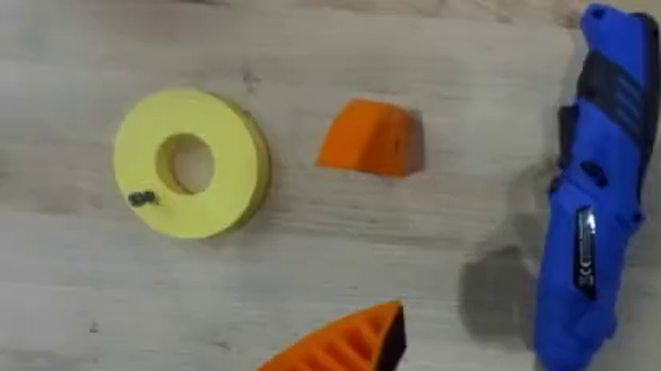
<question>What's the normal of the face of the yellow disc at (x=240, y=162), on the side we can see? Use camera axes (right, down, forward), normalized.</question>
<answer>x=-0.35, y=0.00, z=-0.94</answer>
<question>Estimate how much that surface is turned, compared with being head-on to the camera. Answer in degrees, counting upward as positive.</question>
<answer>2</answer>
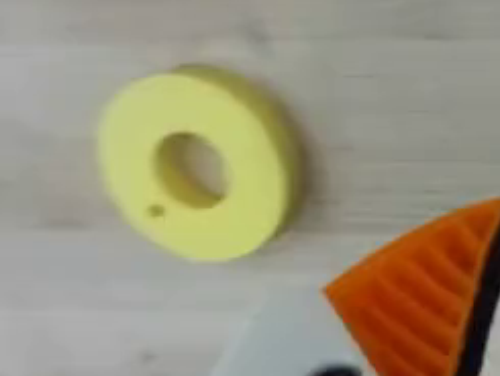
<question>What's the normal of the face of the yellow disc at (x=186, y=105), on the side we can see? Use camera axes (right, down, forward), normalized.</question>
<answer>x=-0.55, y=0.36, z=-0.75</answer>
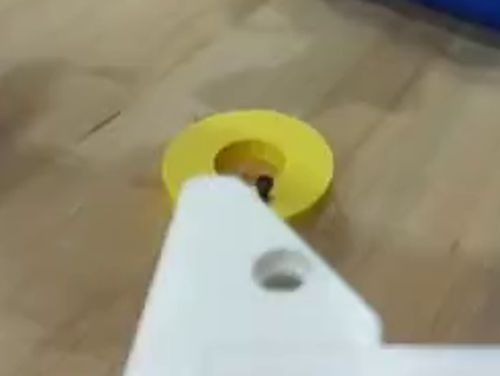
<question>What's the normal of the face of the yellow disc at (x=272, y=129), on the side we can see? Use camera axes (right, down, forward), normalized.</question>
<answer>x=-0.02, y=-0.71, z=-0.71</answer>
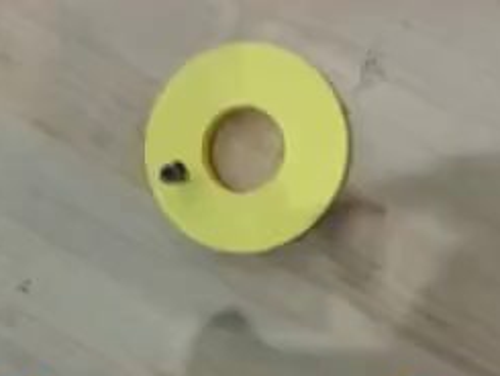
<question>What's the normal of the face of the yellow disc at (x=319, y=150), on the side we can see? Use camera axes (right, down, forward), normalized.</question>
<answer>x=-0.19, y=-0.01, z=-0.98</answer>
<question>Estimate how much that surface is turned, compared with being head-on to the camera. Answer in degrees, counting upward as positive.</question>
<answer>3</answer>
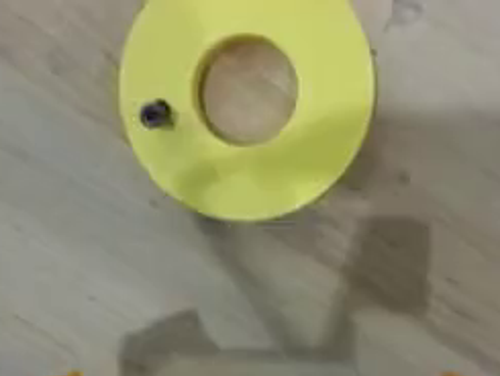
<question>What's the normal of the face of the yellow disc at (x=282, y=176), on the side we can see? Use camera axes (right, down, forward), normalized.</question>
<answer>x=-0.10, y=0.03, z=-0.99</answer>
